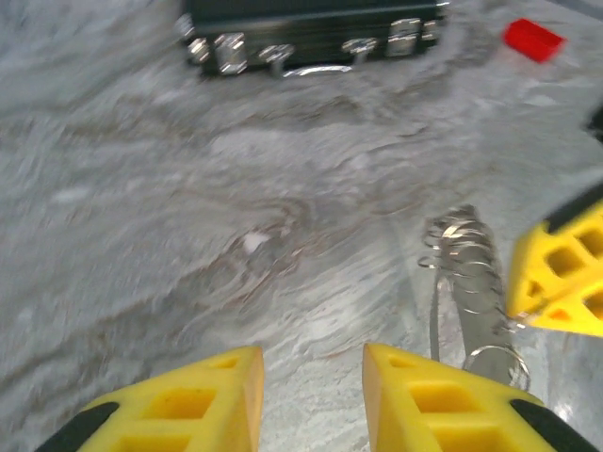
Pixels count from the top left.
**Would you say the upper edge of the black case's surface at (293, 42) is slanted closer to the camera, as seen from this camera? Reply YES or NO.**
YES

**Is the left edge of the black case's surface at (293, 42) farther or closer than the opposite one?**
closer

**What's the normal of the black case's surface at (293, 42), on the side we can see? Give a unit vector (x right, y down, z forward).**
x=0.17, y=0.79, z=-0.59

